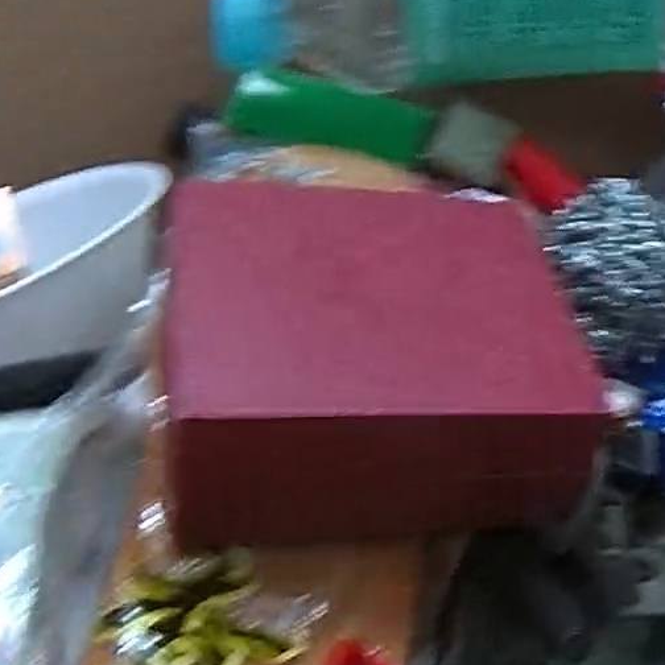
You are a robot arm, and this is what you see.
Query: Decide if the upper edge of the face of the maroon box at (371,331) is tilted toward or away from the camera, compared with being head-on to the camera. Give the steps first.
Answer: Normal (right, down, forward): (0.18, -0.74, -0.64)
Result: away from the camera
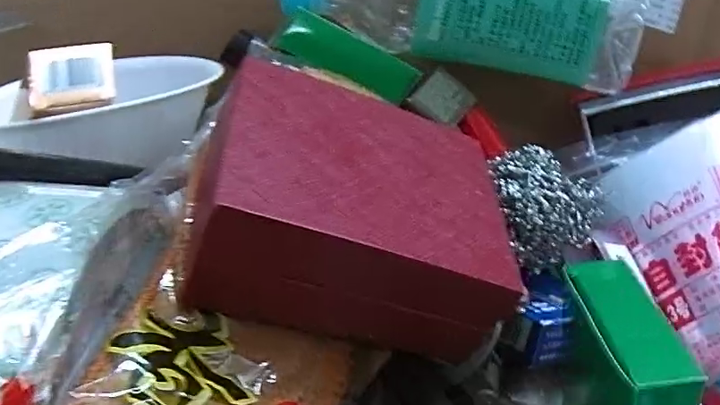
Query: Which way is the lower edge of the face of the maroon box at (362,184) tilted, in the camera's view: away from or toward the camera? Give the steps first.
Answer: Normal (right, down, forward): (0.44, -0.69, -0.57)
Result: toward the camera
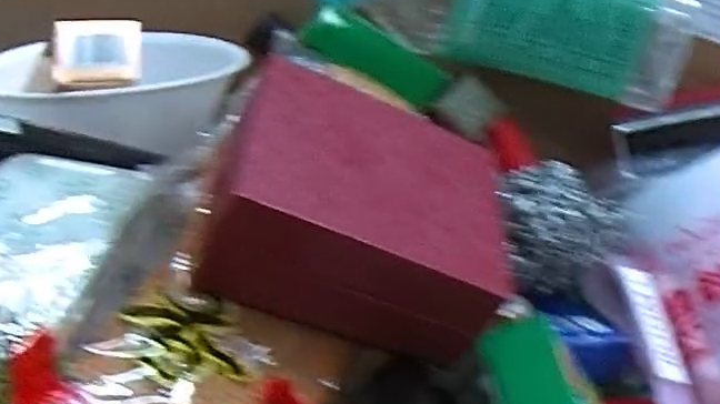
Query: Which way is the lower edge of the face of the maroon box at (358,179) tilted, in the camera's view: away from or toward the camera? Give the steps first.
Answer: Normal (right, down, forward): (0.47, -0.67, -0.58)
Result: toward the camera
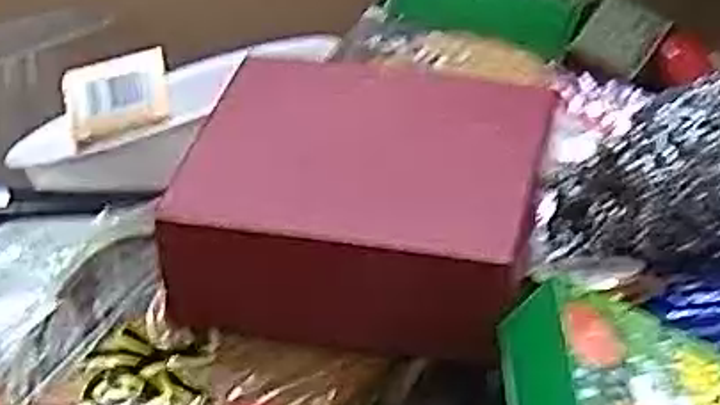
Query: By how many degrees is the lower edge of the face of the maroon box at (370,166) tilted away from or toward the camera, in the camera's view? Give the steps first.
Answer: Normal (right, down, forward): (-0.01, -0.77, -0.64)
Result: 52° toward the camera
